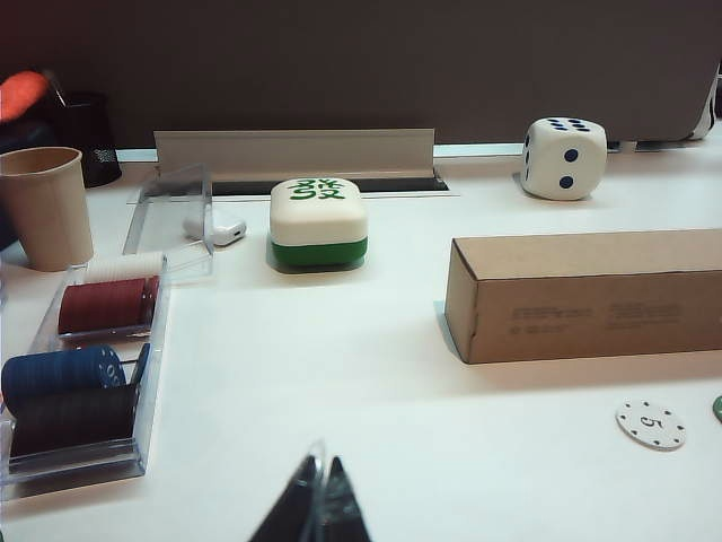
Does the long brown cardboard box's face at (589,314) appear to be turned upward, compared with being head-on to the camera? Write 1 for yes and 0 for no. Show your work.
Normal (right, down, forward): x=0.10, y=0.46, z=-0.88
Result: 0

